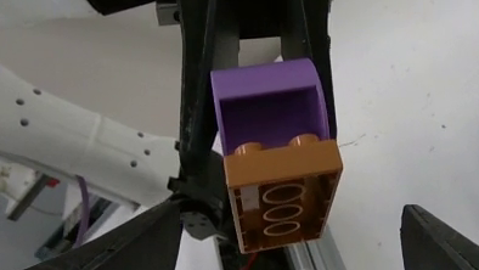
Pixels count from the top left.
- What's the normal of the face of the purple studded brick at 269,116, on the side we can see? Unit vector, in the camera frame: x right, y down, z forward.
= x=0.01, y=0.04, z=-1.00
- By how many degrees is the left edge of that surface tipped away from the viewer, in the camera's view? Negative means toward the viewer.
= -4
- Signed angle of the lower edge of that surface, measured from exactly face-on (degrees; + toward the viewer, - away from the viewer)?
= 0
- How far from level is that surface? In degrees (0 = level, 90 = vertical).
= 62 deg.
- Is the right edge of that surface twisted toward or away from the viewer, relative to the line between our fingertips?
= Away from the viewer.
